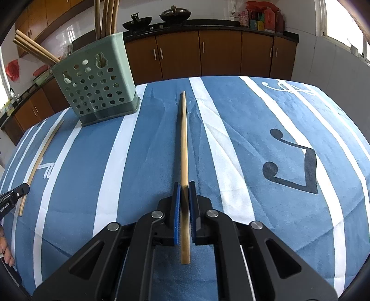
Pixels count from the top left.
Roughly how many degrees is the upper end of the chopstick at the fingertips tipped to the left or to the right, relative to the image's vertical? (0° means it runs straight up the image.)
0°
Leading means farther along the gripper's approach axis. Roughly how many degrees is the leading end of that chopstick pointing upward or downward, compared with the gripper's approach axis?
35° upward
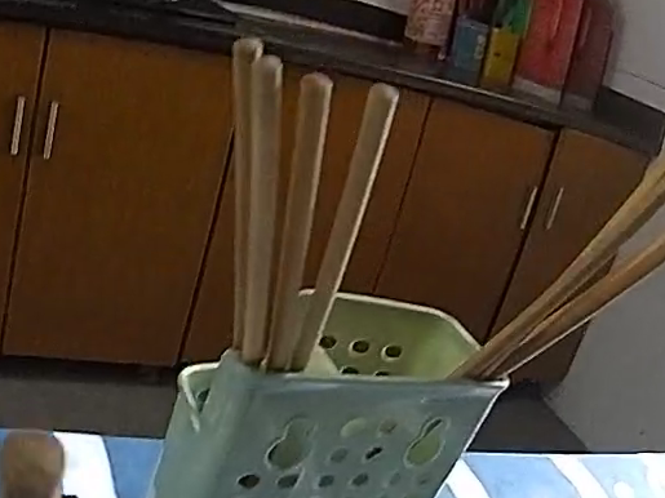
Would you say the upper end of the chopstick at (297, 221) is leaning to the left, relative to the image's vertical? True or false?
False
